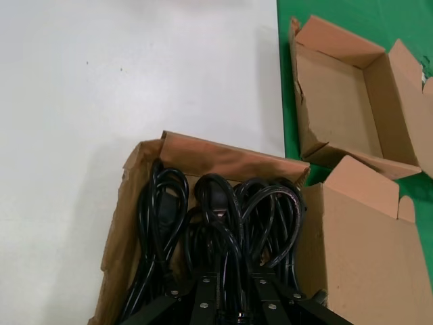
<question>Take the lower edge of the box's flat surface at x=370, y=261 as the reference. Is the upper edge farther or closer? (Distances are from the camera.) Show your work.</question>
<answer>Normal (right, down, forward): [0.52, -0.31, -0.80]
Result: Farther</answer>
